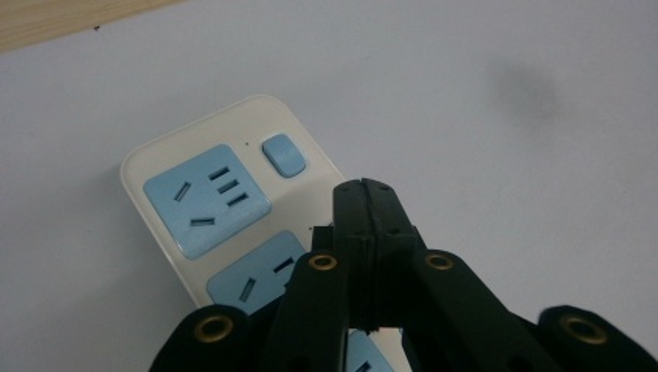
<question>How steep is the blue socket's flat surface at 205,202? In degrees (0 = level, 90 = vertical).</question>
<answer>1 deg</answer>
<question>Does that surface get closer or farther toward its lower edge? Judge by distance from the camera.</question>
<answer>closer</answer>
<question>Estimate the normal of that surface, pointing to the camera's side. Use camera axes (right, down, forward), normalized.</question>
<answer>x=0.21, y=-0.41, z=-0.89</answer>
